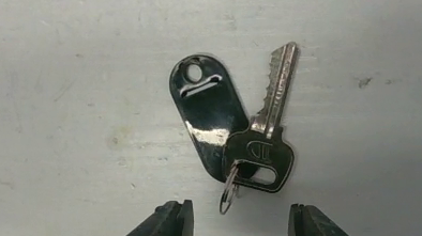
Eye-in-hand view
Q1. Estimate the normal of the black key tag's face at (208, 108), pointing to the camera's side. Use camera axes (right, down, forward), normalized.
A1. x=-0.31, y=0.23, z=-0.92

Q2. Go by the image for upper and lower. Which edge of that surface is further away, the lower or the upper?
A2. Lower.

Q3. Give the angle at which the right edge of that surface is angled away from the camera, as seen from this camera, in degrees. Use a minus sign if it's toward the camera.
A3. -19

